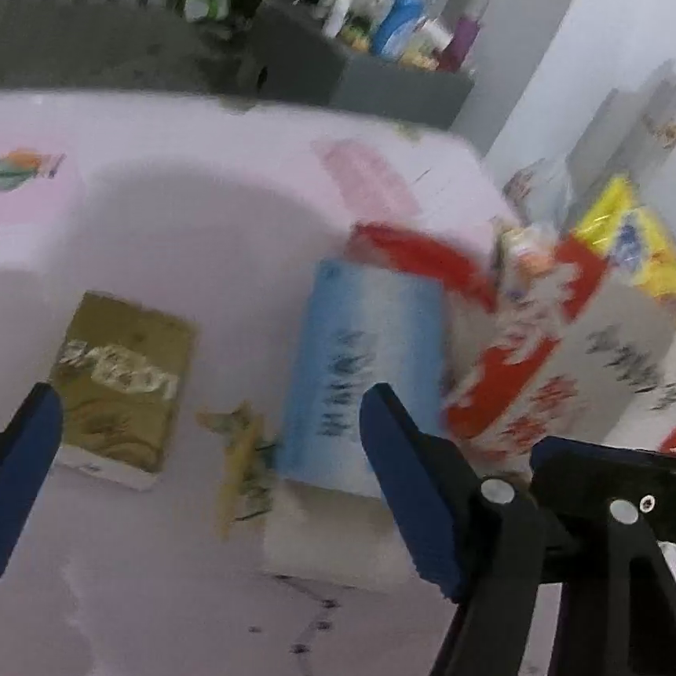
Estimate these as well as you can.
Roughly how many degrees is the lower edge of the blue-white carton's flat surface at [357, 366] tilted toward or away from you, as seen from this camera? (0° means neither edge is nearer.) Toward me by 34 degrees
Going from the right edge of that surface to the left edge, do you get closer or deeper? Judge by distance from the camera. Closer
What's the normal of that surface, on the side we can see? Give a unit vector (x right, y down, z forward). [0.22, -0.58, -0.78]
